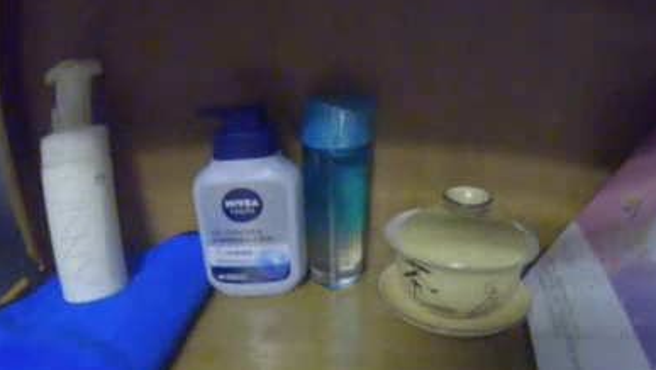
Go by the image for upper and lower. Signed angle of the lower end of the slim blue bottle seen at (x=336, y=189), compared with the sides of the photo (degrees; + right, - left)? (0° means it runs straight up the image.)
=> -1
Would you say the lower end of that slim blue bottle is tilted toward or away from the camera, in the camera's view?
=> away
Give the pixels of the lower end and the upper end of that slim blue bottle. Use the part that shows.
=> (x=336, y=289) and (x=340, y=92)
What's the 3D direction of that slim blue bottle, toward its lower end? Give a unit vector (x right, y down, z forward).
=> [0.01, 0.91, 0.41]
